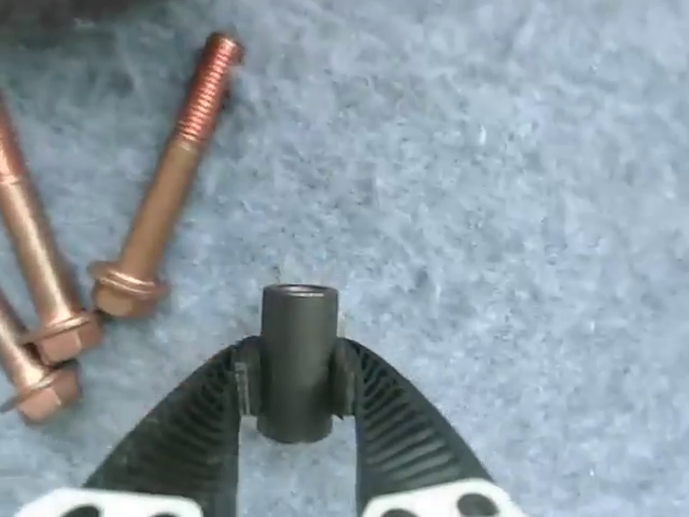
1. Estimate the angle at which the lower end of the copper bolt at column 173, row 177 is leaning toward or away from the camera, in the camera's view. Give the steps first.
Ends: lower column 116, row 316; upper column 229, row 37
Axis, upper to lower (right, down, forward): x=-0.39, y=0.92, z=0.07
Result: 3° away from the camera
